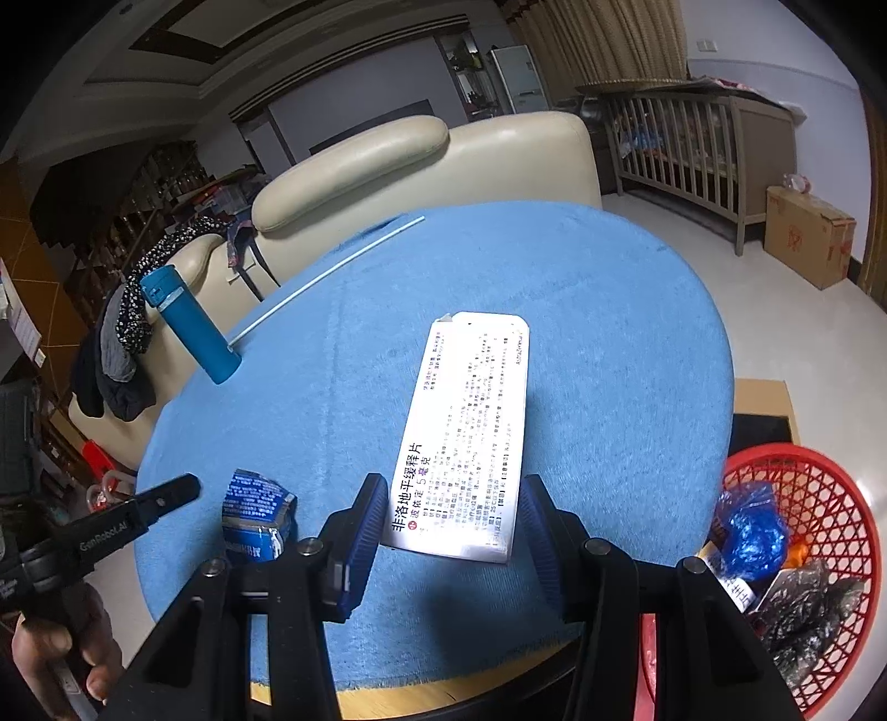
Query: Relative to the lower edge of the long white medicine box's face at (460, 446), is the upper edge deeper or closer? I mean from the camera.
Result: deeper
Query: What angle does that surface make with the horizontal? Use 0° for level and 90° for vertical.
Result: 18 degrees
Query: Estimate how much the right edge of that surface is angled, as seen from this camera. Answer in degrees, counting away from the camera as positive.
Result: -5
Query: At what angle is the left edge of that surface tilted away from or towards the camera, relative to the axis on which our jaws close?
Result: away from the camera by 7 degrees
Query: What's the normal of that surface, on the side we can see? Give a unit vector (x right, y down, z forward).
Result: x=-0.13, y=-0.59, z=-0.80
